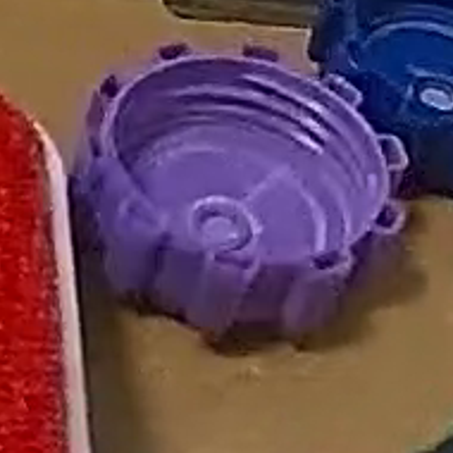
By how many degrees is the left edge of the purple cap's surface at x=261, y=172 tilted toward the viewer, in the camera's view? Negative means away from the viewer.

12

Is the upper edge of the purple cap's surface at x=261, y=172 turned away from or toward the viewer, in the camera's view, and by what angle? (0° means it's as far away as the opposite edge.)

away by 39 degrees

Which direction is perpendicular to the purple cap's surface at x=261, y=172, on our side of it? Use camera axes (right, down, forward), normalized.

[0.15, -0.60, -0.79]

